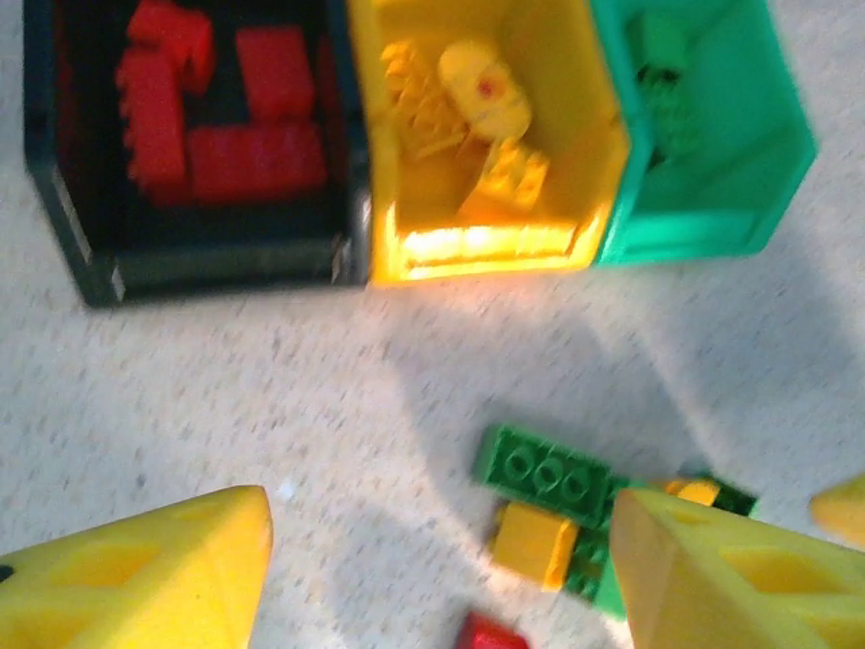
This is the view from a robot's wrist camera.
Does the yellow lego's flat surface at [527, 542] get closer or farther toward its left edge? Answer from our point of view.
farther
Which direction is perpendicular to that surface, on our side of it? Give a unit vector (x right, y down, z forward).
(-0.45, -0.42, -0.79)
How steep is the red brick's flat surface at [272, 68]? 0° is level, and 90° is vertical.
2°
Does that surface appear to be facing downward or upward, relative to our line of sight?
up
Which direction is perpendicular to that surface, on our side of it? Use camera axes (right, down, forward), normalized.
(0.26, -0.18, -0.95)
